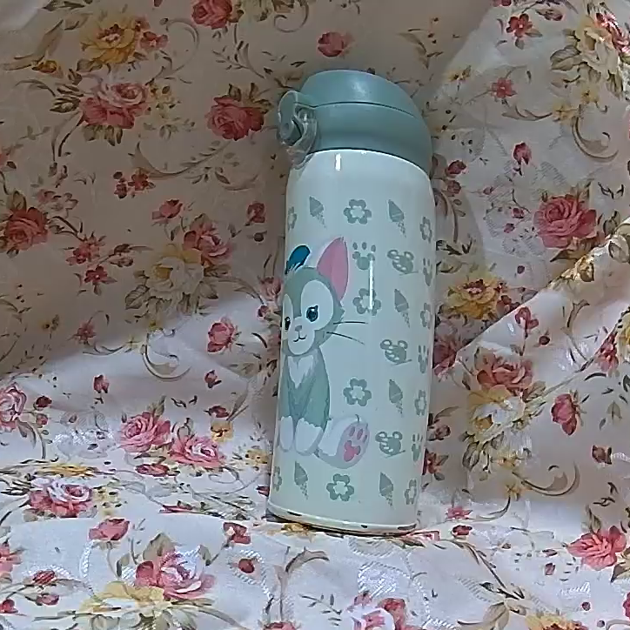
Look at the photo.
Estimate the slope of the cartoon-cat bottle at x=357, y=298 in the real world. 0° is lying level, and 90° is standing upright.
68 degrees
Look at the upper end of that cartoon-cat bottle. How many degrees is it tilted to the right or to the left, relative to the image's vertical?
0 degrees
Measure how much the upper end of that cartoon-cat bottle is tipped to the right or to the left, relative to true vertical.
Left by 2 degrees
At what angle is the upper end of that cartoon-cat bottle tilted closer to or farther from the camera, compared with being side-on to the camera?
Farther by 12 degrees
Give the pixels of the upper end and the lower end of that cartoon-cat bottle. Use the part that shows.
x=344, y=69 and x=345, y=531
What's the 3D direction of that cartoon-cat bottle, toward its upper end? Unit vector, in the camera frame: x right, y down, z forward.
(0.04, -0.99, 0.15)
